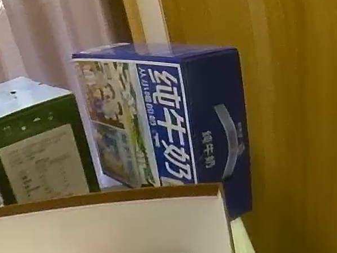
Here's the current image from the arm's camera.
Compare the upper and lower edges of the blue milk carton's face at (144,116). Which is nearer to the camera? upper
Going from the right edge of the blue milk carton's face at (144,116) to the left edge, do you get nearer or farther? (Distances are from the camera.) farther
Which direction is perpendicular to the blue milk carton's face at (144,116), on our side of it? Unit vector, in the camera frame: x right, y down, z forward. x=-0.79, y=0.29, z=-0.54
